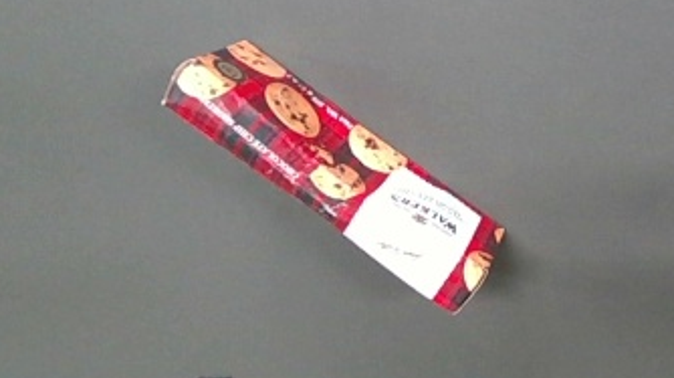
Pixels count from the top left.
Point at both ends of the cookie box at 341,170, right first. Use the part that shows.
485,279 and 189,54
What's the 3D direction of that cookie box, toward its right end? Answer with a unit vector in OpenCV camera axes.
x=0.78, y=0.61, z=-0.11
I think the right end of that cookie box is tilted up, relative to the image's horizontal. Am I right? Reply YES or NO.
NO
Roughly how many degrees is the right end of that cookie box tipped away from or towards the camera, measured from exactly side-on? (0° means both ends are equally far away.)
7 deg towards.
